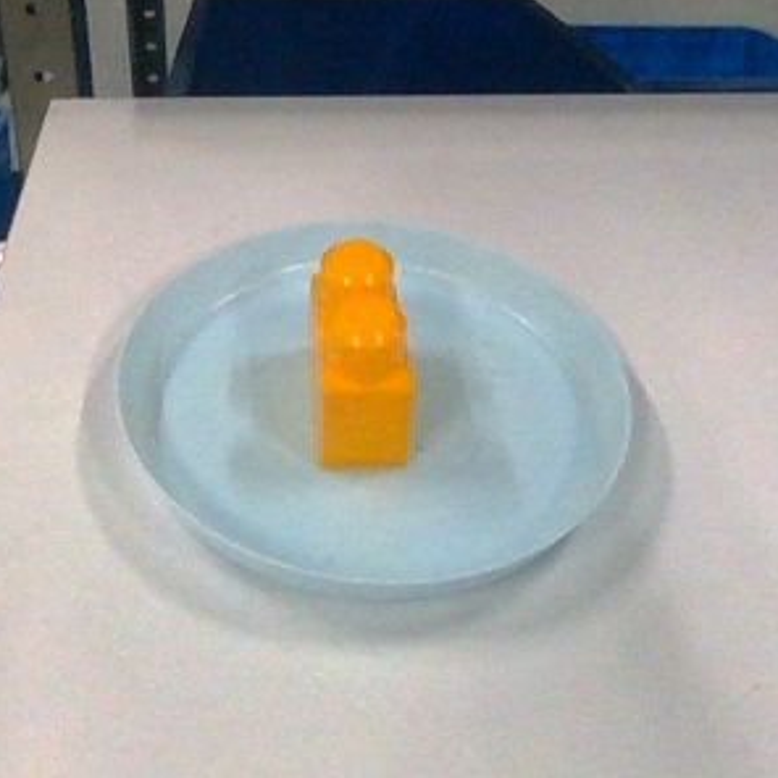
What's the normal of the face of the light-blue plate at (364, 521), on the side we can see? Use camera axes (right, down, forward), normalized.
[0.07, -0.72, -0.69]
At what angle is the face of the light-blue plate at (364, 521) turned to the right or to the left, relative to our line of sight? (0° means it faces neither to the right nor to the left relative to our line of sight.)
to the right by 4 degrees
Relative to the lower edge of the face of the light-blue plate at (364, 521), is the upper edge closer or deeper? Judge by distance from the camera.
deeper
